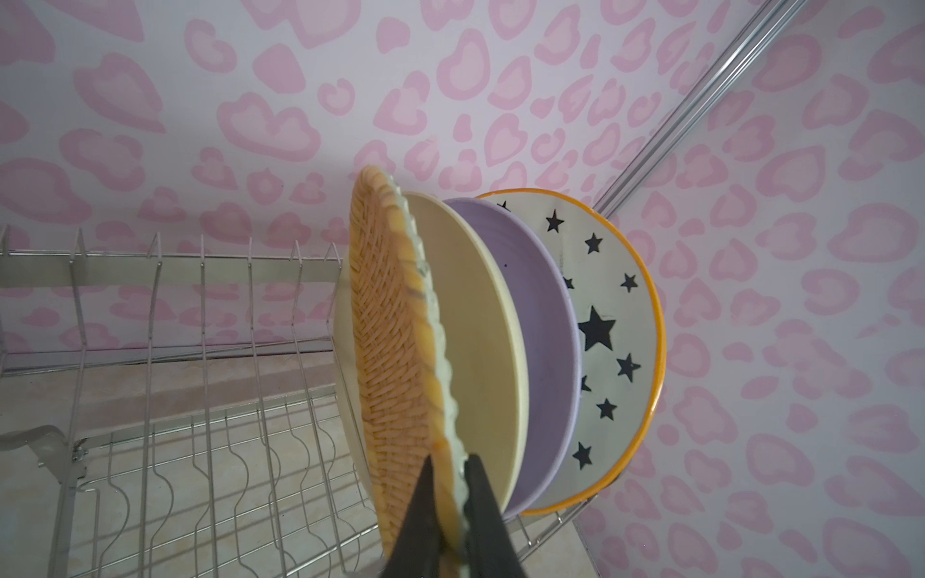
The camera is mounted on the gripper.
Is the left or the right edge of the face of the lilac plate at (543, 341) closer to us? the right edge
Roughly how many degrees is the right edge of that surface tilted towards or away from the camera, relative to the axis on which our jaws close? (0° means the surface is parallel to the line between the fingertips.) 41 degrees towards the camera
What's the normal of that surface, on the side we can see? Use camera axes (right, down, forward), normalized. x=-0.62, y=-0.12, z=-0.78
